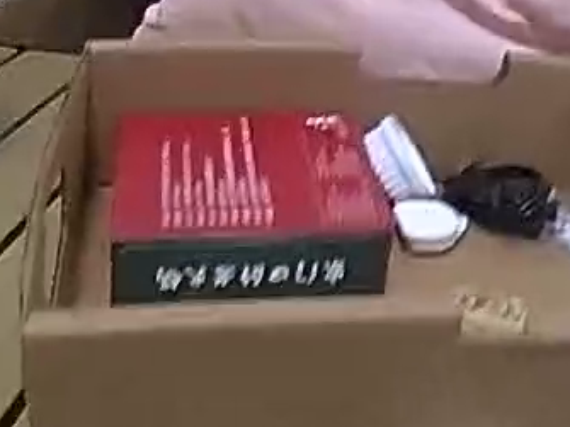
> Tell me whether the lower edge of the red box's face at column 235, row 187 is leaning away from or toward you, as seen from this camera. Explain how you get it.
Normal (right, down, forward): x=0.07, y=-0.86, z=-0.51
Result: Toward.
